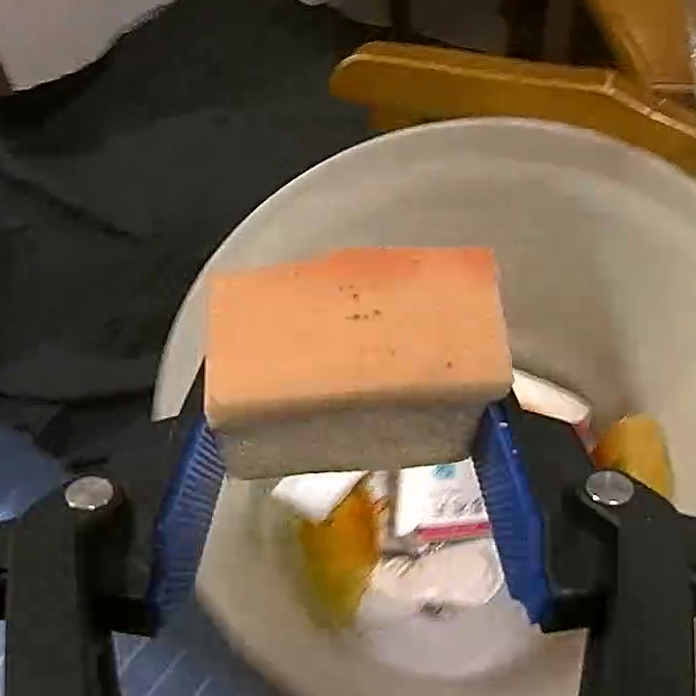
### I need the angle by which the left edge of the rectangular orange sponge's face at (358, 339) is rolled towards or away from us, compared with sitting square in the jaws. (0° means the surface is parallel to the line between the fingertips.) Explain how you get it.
Normal (right, down, forward): [-0.01, -0.43, -0.90]
Line between the fingertips: [1.00, 0.00, 0.01]
Result: 1 degree away

